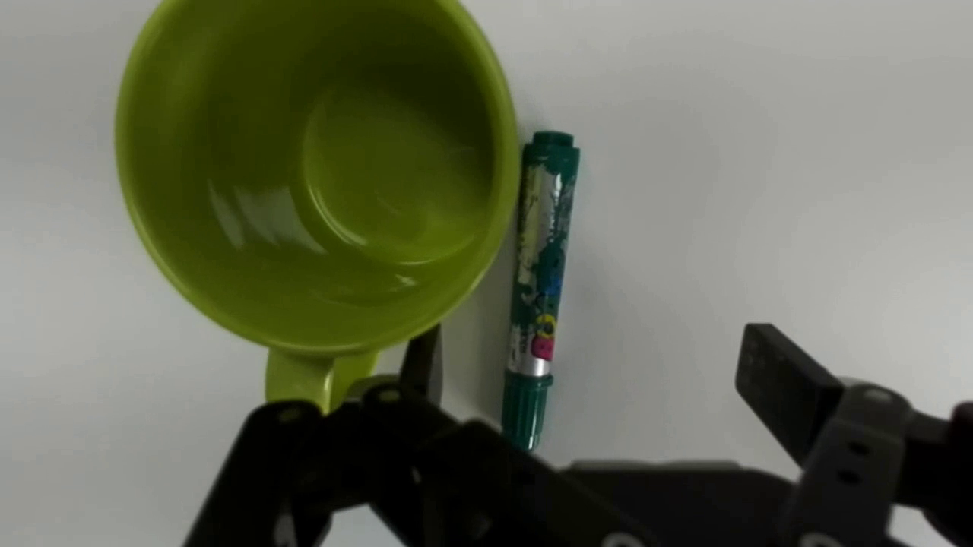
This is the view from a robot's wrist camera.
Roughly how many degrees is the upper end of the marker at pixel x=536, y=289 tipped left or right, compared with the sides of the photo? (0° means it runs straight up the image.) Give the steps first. Ends: upper x=555, y=131; lower x=517, y=448
Result: 7° right
